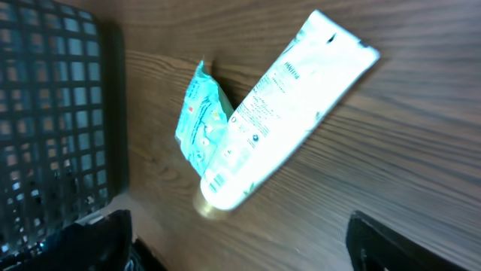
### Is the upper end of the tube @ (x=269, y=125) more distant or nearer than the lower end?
Nearer.

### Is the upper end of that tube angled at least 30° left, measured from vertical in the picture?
No.

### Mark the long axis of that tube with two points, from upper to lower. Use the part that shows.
(x=346, y=28) and (x=199, y=213)

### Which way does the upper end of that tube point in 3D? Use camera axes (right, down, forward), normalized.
[0.52, -0.70, -0.49]

